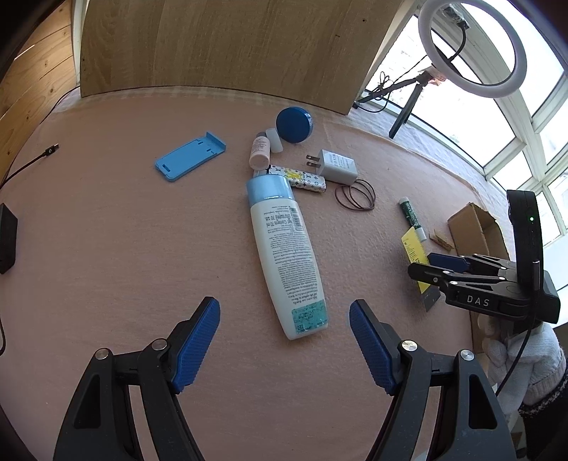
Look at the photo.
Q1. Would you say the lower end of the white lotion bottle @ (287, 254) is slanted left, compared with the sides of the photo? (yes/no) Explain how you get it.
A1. Ends: lower (308, 335); upper (265, 174)
Result: No

